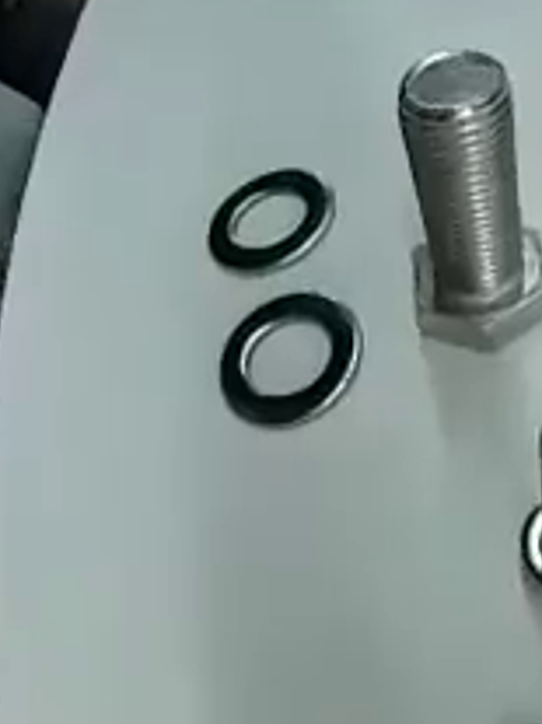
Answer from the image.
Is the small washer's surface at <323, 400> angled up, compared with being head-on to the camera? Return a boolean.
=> true
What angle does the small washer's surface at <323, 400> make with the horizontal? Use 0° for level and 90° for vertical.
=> 1°
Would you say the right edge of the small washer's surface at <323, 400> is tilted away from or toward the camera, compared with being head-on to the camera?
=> toward
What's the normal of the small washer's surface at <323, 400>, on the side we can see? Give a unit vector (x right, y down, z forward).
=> (-0.36, -0.49, -0.79)
